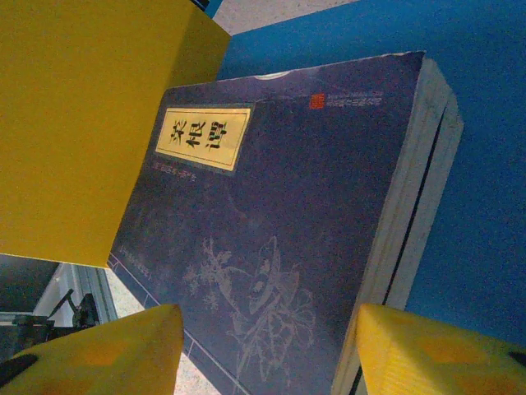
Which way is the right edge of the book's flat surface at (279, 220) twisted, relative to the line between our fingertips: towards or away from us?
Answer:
towards
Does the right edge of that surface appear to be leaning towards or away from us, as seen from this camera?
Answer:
towards
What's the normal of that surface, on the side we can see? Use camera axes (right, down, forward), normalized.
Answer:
x=-0.70, y=-0.24, z=-0.68
